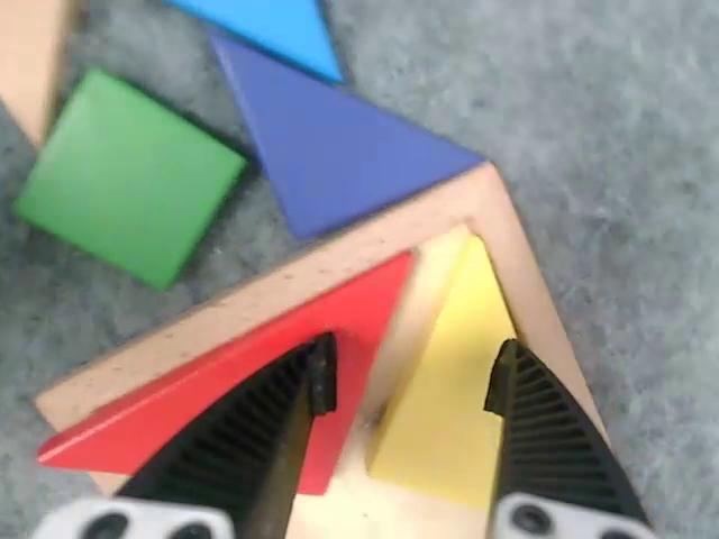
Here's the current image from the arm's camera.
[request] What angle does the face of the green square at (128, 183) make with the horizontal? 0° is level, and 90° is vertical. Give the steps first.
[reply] Normal (right, down, forward): x=0.13, y=0.25, z=-0.96
Up: x=0.12, y=0.23, z=-0.97
Result: 1 degree
